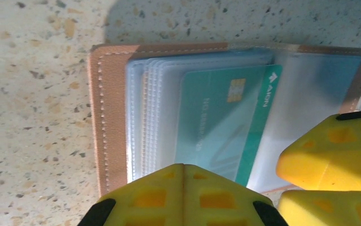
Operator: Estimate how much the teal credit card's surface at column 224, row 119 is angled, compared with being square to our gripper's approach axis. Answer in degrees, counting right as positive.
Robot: 28
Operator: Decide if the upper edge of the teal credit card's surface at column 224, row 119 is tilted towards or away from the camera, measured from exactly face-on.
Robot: Towards the camera.
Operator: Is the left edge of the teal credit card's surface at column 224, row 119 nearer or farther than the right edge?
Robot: Nearer.
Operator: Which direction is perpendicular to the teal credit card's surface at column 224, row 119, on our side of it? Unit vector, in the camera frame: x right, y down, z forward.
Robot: [0.45, 0.45, -0.78]
